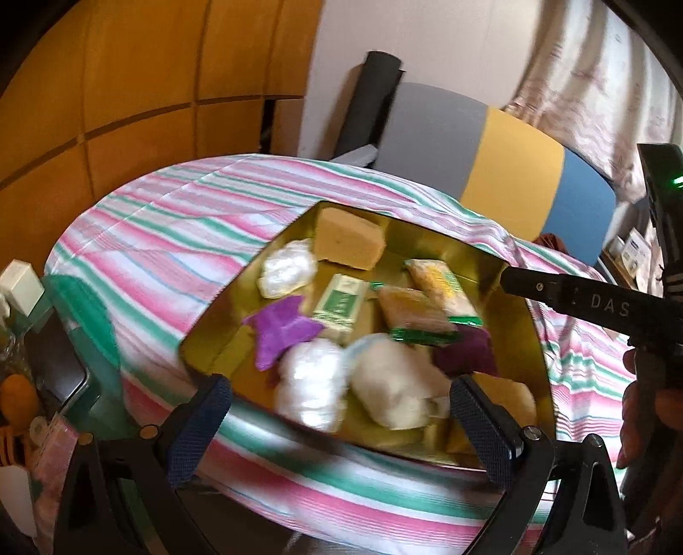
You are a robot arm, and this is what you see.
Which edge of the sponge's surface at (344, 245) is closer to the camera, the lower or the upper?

Upper.

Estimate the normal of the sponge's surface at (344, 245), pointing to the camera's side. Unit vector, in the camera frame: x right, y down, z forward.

x=-0.09, y=0.47, z=-0.88

